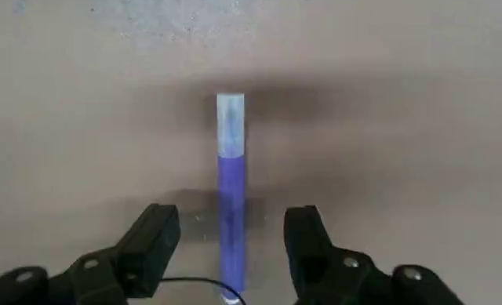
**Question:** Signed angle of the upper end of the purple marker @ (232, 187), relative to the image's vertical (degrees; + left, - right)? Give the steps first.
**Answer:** Ends: upper (230, 93); lower (233, 293)
Result: 1

